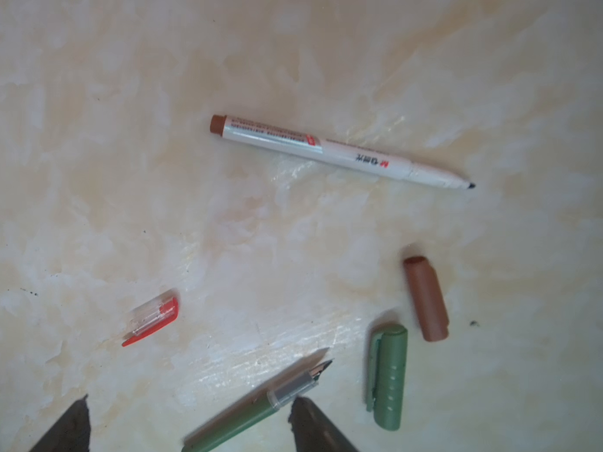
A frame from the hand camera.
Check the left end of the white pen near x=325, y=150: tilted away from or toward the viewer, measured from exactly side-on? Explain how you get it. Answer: Ends: left x=210, y=122; right x=474, y=187
Axis, right to left (right, down, forward): x=-0.94, y=-0.28, z=-0.20
Result: Toward.
